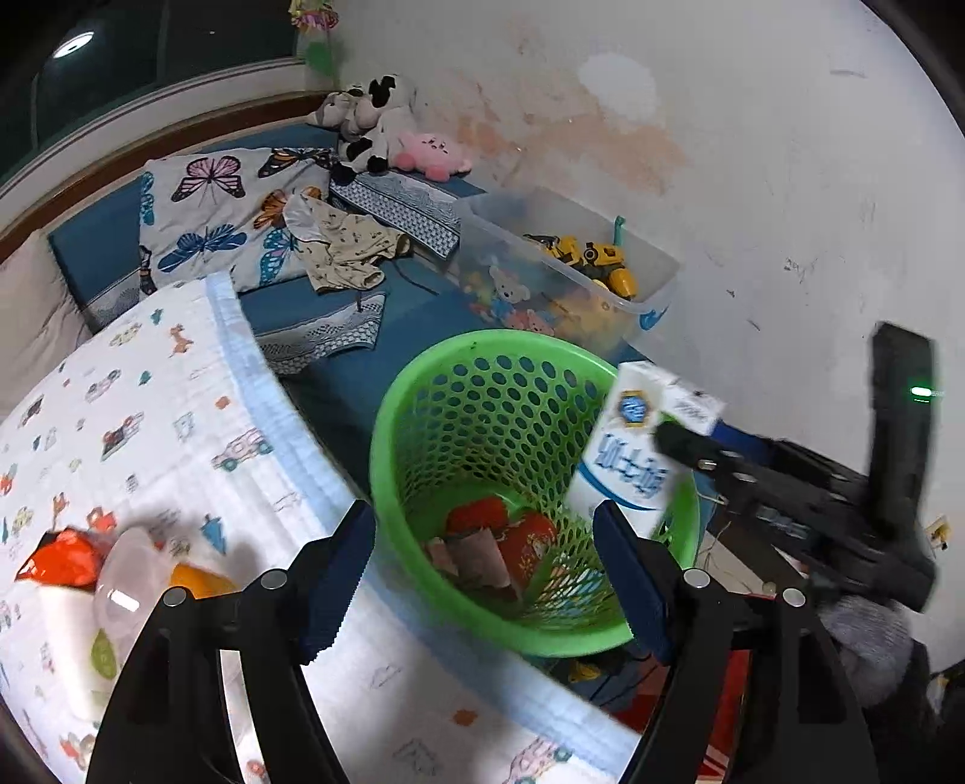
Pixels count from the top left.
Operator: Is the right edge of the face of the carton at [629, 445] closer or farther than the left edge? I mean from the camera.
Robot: Closer
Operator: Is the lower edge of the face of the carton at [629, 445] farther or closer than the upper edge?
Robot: Farther
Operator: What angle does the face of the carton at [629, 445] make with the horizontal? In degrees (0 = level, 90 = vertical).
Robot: 70°
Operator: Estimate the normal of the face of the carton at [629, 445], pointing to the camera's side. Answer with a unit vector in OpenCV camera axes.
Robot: x=-0.70, y=0.13, z=-0.70
